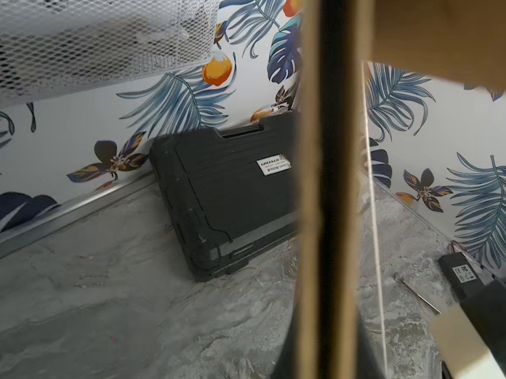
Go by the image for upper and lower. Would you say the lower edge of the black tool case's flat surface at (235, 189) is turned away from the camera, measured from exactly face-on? no
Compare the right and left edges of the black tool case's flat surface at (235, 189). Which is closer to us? the left edge
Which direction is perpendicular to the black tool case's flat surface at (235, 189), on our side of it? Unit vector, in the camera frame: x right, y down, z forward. [0.17, -0.63, -0.75]
